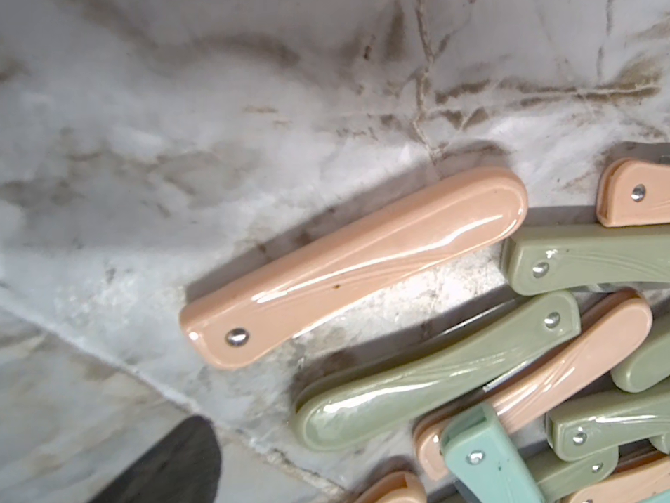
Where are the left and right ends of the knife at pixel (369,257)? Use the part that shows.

(189,348) and (522,181)

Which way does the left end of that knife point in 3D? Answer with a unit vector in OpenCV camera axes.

x=-0.91, y=0.41, z=0.11

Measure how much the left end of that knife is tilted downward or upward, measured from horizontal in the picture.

27 degrees downward

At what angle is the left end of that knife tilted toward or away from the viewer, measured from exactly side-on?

3 degrees away from the viewer

